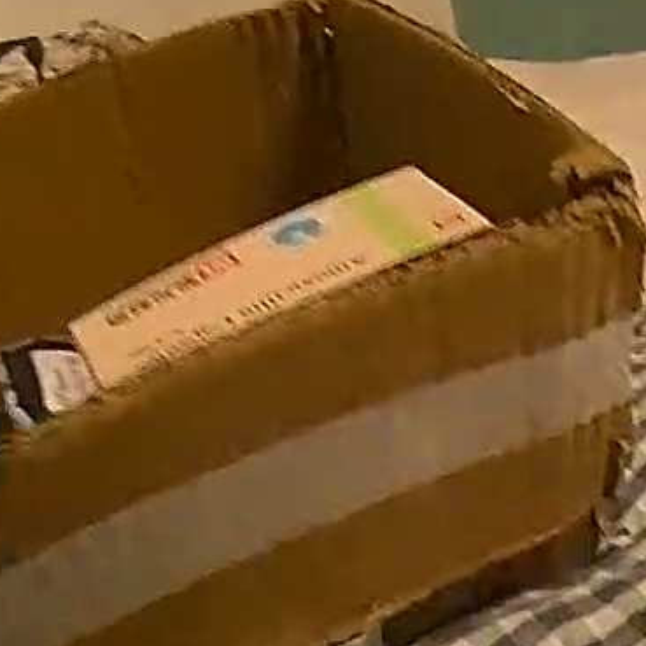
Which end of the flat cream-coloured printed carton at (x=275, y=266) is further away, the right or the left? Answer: right
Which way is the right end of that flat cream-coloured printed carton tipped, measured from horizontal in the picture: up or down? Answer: up
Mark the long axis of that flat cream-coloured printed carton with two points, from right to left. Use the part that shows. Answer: (x=476, y=188) and (x=83, y=363)
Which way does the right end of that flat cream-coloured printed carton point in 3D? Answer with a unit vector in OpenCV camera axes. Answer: [0.90, -0.39, 0.19]
